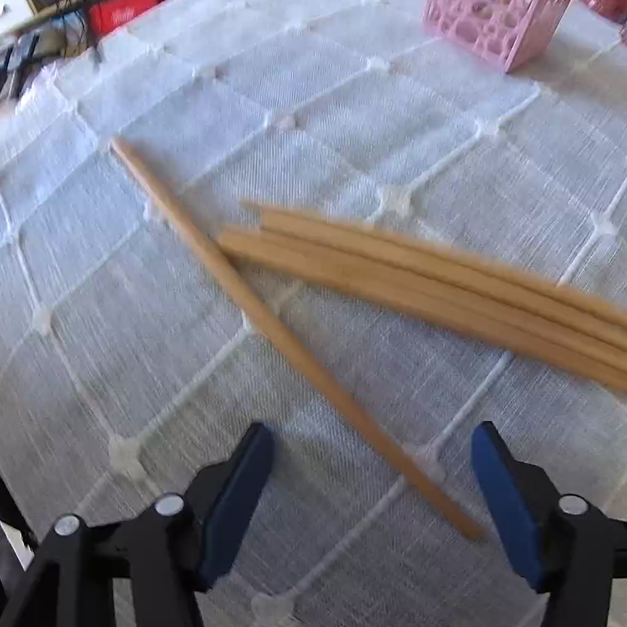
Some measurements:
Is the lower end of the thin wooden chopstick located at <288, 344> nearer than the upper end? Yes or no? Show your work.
Ends: lower <481, 537>; upper <115, 137>
Axis, upper to lower (right, down, forward): (0.66, 0.68, -0.30)
Result: yes

